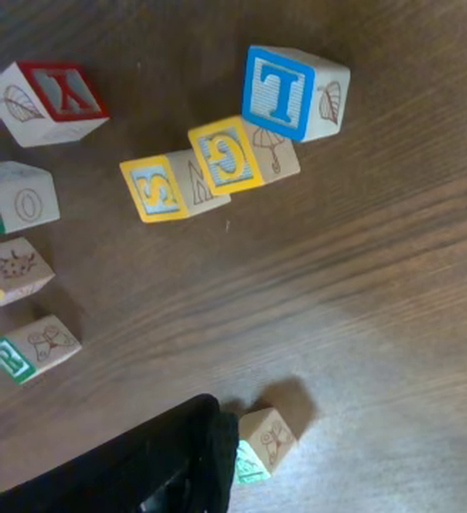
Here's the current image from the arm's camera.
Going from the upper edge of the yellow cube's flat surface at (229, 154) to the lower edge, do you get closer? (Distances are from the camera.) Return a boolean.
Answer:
false
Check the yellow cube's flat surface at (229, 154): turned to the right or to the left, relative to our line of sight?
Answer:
left
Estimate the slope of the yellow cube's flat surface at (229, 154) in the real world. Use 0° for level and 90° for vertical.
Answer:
1 deg
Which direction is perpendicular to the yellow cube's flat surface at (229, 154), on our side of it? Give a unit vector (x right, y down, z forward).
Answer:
x=-0.62, y=0.36, z=-0.70
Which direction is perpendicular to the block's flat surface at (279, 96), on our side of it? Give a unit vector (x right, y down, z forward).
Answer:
x=-0.61, y=0.34, z=-0.72
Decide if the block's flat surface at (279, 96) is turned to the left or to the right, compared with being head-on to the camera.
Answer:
left
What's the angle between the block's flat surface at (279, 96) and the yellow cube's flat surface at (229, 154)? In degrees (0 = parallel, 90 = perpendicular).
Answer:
2 deg
